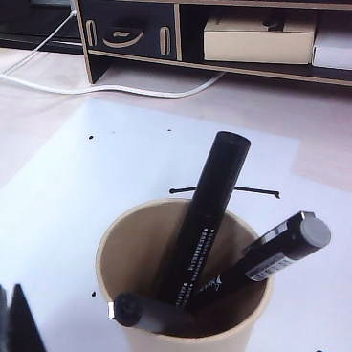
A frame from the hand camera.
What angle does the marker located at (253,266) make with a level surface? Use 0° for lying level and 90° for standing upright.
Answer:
63°
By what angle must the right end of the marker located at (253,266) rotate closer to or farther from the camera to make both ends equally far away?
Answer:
turn it 55° farther from the camera
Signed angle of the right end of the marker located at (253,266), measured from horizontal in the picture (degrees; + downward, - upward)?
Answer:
-32
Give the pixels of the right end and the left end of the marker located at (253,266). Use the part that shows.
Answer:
(323,222) and (188,307)
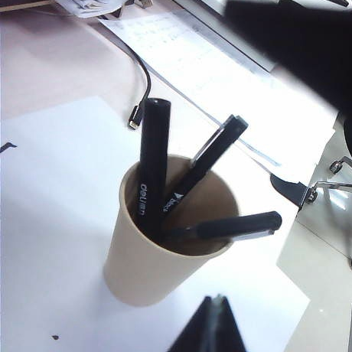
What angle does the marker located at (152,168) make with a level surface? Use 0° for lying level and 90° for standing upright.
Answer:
62°
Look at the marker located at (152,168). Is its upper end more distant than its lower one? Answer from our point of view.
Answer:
no
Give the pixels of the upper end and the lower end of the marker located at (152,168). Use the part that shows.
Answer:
(158,98) and (146,239)
